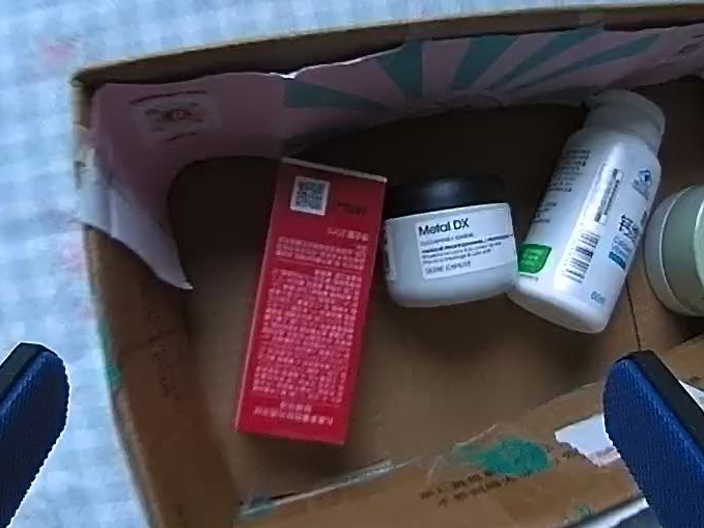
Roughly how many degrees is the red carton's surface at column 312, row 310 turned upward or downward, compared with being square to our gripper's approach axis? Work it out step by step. Normal (right, down, forward): [0.18, -0.05, -0.98]
Fingers: [-0.03, -0.40, 0.92]
Result: Up by 26°.
